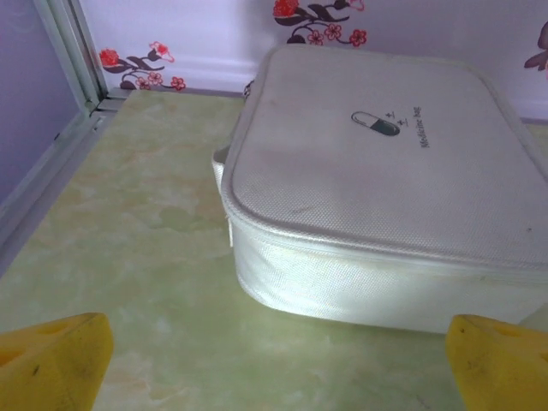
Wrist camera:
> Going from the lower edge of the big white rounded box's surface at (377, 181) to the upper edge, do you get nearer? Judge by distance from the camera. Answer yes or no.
no
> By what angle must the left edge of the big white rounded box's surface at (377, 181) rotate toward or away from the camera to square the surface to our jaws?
turn it 4° away from the camera
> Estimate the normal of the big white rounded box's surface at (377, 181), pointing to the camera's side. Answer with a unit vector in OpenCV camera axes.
[0.06, -0.68, -0.73]
